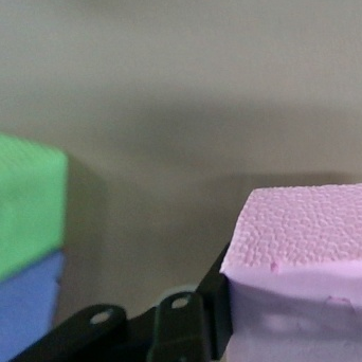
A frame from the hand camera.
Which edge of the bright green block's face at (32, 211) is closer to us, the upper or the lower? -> the upper edge
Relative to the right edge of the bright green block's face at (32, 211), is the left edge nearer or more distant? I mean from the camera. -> nearer
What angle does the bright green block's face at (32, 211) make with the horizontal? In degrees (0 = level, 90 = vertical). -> 85°
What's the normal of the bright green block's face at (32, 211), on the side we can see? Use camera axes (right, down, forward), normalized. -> x=0.93, y=0.17, z=-0.33
